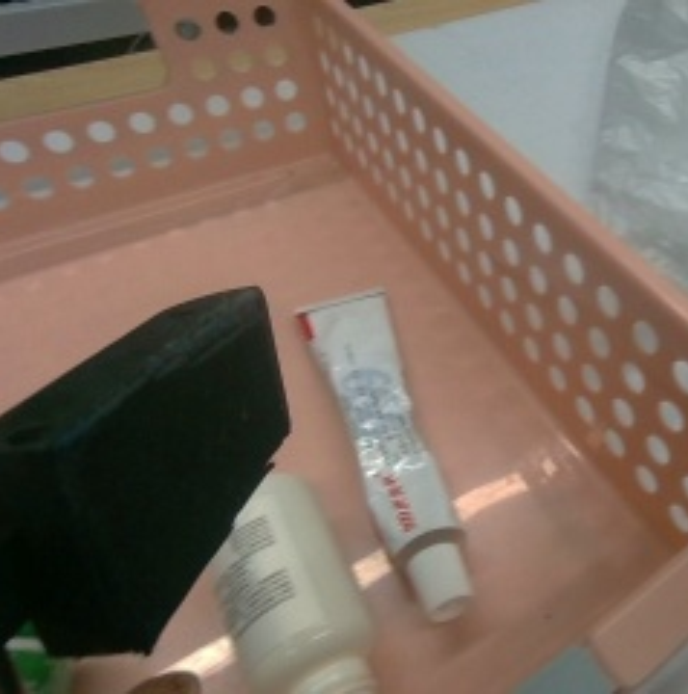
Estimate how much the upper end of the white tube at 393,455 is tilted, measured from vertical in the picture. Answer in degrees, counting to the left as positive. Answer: 19
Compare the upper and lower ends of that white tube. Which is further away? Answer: upper
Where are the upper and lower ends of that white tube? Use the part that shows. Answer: 340,298 and 449,618
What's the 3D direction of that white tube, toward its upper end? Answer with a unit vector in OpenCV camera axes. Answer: (-0.20, -0.67, 0.72)
